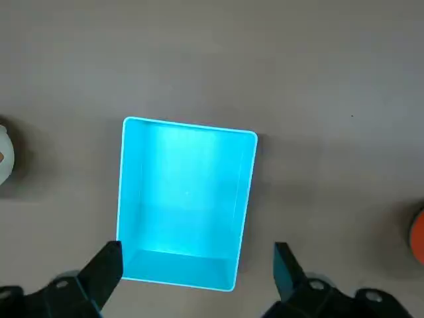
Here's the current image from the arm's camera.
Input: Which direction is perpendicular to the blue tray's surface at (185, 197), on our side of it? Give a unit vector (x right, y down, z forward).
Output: [-0.02, 0.15, -0.99]
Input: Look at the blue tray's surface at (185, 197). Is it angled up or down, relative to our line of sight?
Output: Down.
